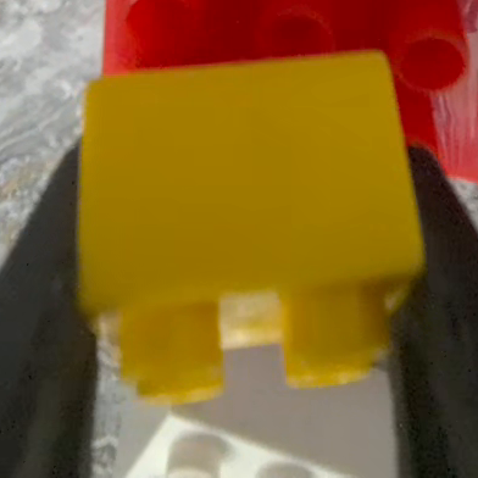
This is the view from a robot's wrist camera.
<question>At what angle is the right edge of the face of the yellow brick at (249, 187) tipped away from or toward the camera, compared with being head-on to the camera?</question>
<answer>Away from the camera by 6°.</answer>
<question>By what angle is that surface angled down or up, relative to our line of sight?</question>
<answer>Up by 12°.</answer>
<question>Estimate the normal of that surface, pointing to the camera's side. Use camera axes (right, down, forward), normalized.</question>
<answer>(0.09, -0.17, -0.98)</answer>
